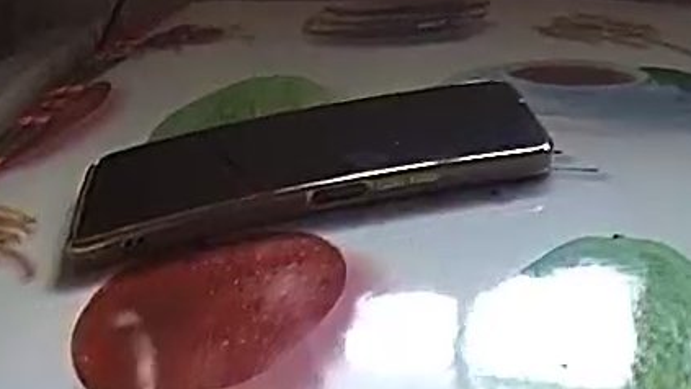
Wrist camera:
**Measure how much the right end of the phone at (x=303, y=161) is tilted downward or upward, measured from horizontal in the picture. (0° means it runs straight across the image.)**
Upward by 12 degrees.

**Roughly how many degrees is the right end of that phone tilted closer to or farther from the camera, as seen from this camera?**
Farther from the camera by 3 degrees.

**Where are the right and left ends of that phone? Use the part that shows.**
(x=551, y=120) and (x=61, y=228)

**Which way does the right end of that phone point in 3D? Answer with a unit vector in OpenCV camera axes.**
[0.98, -0.16, 0.08]

